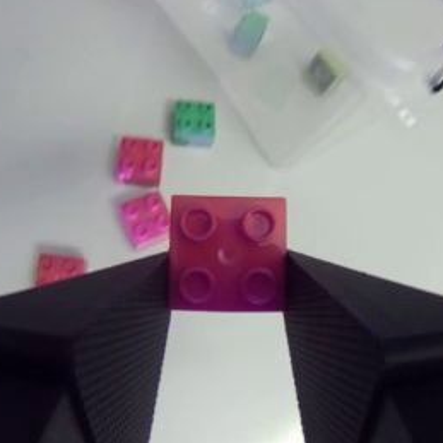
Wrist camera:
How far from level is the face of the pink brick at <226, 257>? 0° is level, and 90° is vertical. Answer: 20°
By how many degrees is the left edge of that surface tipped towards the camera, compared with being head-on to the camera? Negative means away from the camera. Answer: 1
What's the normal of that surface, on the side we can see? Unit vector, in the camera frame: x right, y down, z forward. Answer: (0.00, 0.01, -1.00)
